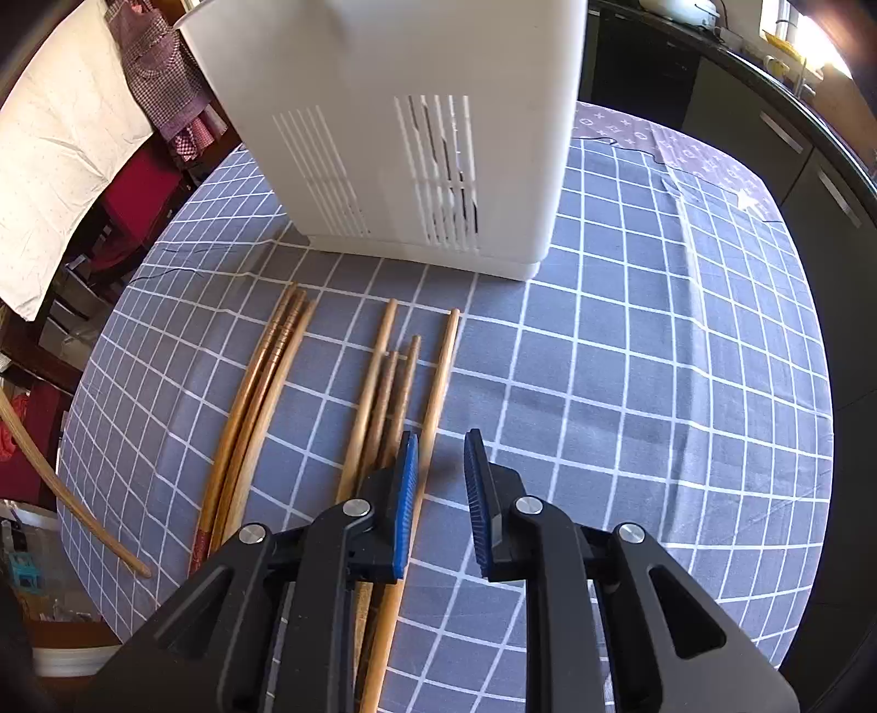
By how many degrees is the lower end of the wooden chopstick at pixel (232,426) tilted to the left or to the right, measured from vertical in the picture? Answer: 18 deg left.
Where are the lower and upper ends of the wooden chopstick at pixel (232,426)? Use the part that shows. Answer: (196,576) and (293,282)
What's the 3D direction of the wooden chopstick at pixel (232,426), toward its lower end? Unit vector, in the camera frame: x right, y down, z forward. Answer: (-0.24, 0.89, -0.38)
